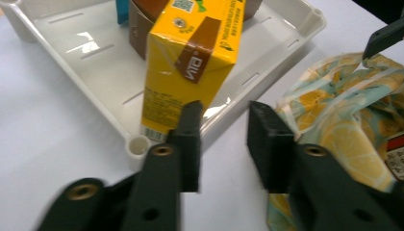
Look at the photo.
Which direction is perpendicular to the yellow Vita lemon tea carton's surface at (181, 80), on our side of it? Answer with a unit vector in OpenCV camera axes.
[-0.12, 0.80, -0.58]

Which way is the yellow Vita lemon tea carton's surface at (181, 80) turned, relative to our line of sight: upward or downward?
Downward

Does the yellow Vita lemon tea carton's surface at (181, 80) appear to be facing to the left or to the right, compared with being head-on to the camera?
To the left

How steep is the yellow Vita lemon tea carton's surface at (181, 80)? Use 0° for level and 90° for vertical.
85 degrees

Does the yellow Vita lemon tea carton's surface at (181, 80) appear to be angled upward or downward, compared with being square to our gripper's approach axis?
Downward

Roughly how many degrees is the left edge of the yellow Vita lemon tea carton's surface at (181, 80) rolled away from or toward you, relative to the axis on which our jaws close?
6 degrees away from me

